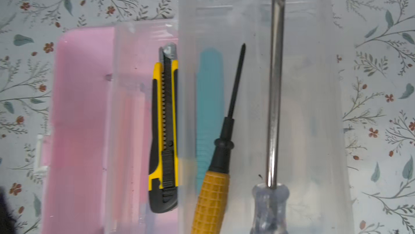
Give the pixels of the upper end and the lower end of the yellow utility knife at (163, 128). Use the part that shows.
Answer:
(164, 41) and (163, 212)
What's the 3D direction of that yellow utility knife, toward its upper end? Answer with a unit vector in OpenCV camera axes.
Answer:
[-0.02, -0.95, 0.31]
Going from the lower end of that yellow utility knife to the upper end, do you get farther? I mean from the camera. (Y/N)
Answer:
Y
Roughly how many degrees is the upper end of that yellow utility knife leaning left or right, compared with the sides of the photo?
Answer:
0 degrees
